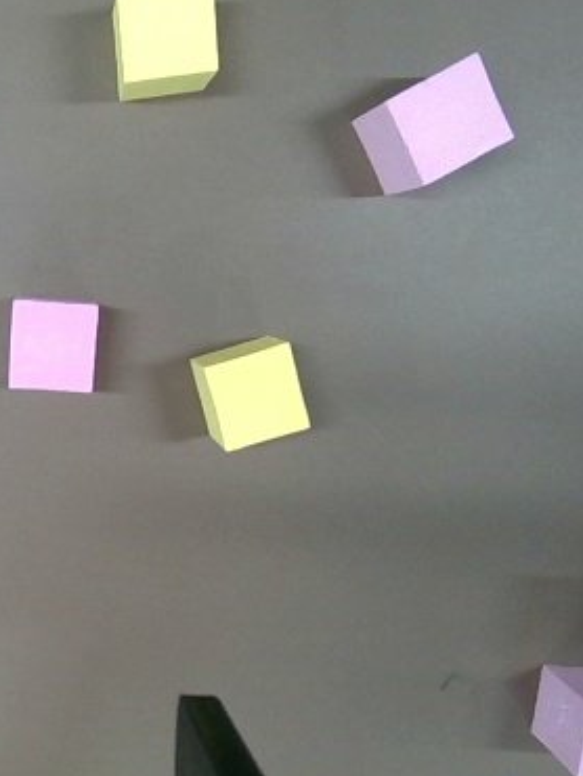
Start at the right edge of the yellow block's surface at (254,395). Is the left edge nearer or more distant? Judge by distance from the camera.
Nearer
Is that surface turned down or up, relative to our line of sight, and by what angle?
Down by 7 degrees
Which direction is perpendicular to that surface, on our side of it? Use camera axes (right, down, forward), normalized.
[0.27, 0.12, -0.96]
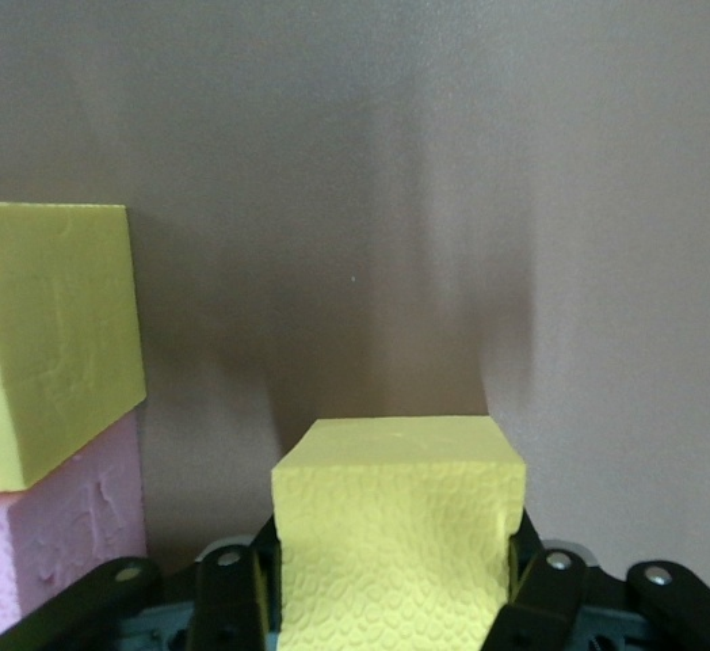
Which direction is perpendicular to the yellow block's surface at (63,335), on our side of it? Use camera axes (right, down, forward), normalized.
[1.00, 0.00, -0.09]
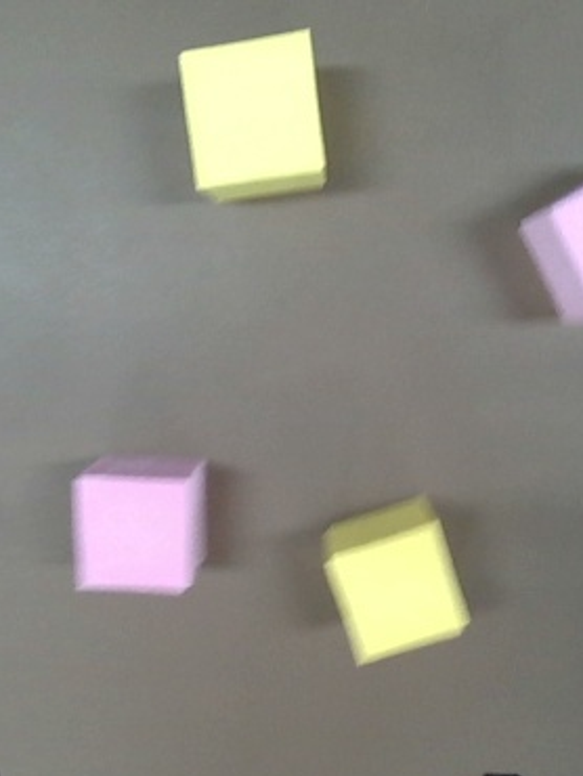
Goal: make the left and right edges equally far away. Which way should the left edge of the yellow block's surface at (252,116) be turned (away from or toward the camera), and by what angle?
Turn it toward the camera by 5 degrees
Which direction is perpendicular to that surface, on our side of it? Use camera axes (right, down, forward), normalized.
[-0.04, 0.12, -0.99]
